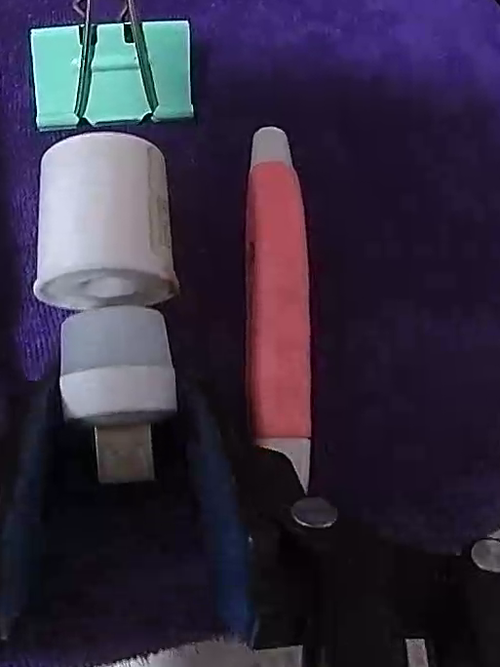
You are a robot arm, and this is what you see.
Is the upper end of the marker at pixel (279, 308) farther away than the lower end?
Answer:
Yes
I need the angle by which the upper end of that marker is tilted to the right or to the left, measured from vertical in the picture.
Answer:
1° to the left
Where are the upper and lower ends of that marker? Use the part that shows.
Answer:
(272, 126) and (276, 490)
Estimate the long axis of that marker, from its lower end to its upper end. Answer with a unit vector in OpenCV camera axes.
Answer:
(0.01, -0.96, 0.28)
